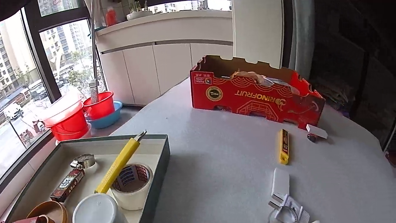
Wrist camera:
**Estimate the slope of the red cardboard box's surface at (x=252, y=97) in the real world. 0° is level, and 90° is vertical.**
89 degrees.

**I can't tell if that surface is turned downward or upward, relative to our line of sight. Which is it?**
Down.

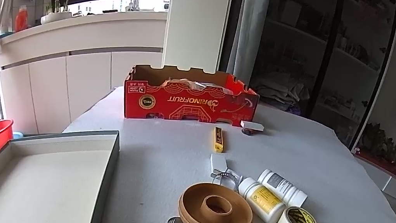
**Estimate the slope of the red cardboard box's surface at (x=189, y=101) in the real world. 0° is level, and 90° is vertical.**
89 degrees.

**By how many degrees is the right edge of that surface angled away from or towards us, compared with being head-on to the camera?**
Away by 7 degrees.

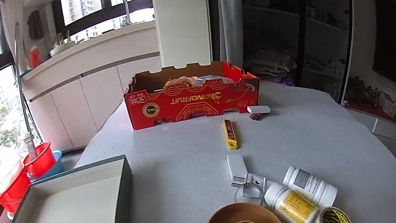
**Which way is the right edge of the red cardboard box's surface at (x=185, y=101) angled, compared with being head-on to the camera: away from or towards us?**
Away.

